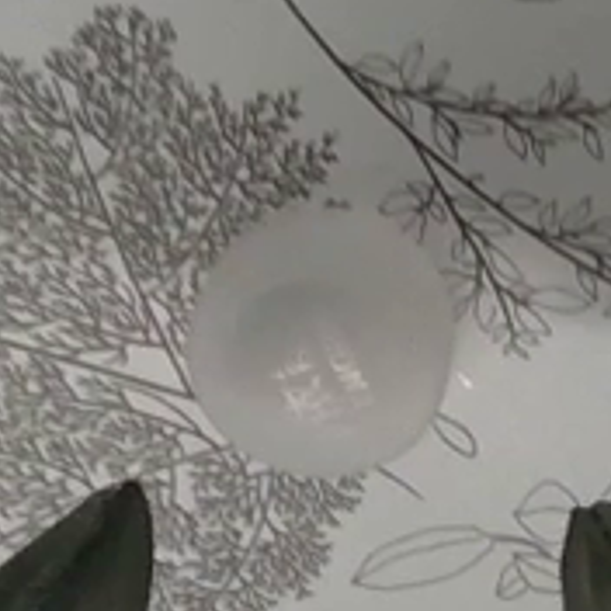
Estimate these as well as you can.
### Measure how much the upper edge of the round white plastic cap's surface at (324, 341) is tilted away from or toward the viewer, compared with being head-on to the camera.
27 degrees toward

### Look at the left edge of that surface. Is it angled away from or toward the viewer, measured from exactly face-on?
away

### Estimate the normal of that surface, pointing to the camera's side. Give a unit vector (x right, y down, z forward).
x=-0.14, y=0.42, z=-0.90

